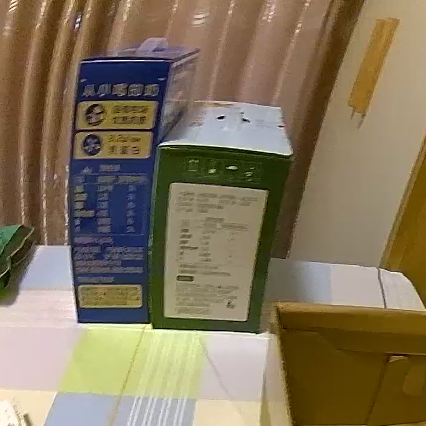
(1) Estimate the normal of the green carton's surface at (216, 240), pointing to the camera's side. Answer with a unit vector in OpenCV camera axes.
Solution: (-0.08, 0.38, -0.92)
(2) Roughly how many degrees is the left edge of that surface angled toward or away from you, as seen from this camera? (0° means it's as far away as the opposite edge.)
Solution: Away from me by 4°
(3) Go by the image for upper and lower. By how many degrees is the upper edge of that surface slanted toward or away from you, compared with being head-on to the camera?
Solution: Toward me by 26°
